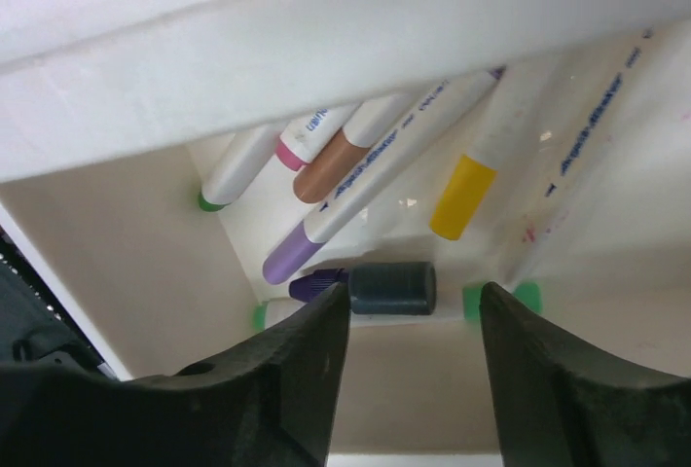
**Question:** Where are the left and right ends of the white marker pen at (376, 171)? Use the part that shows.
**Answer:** (265, 279) and (491, 60)

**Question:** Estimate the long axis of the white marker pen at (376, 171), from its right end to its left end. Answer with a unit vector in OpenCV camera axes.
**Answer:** [-0.64, 0.60, 0.48]

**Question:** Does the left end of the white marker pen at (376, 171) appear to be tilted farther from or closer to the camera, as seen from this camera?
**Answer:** Farther.

